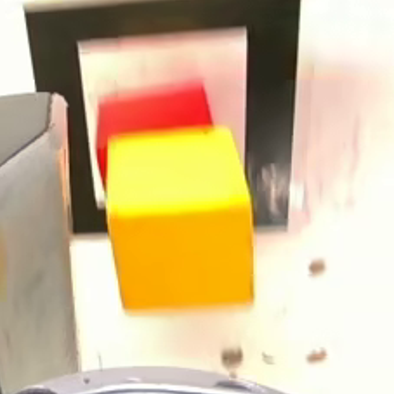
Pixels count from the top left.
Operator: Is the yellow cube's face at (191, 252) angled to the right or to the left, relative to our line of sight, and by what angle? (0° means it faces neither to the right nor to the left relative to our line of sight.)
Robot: Right by 6 degrees
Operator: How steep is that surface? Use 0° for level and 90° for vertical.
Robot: 1 degree
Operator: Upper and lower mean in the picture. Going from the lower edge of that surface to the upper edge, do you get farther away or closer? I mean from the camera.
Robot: Closer
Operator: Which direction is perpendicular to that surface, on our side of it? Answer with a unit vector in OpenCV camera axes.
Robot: x=0.09, y=0.56, z=-0.82
